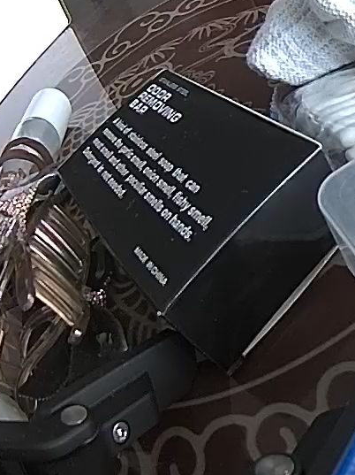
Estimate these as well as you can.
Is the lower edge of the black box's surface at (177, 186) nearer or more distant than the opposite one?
Nearer.

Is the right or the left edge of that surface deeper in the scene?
Left.

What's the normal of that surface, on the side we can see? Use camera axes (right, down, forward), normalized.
(-0.51, -0.60, -0.62)

